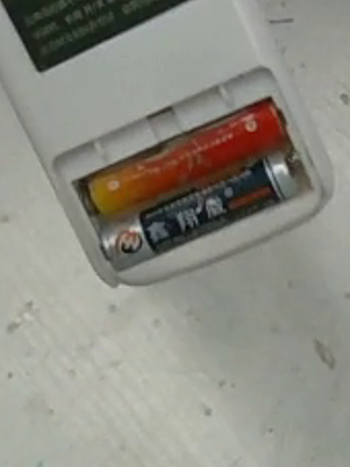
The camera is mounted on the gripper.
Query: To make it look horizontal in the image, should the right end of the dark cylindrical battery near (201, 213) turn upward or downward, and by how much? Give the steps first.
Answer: Ends: right (296, 171); left (105, 254)
Result: turn it downward by 24°
